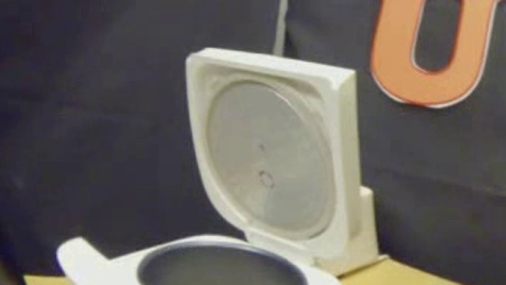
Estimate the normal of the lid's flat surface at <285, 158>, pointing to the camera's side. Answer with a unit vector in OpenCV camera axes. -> (-0.68, 0.22, -0.70)
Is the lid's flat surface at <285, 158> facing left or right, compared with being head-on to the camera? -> left
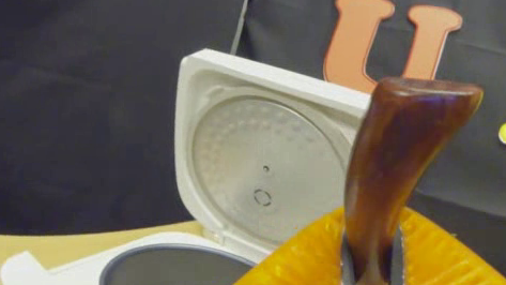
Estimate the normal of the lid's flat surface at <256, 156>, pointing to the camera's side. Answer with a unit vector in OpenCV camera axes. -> (-0.48, 0.29, -0.83)
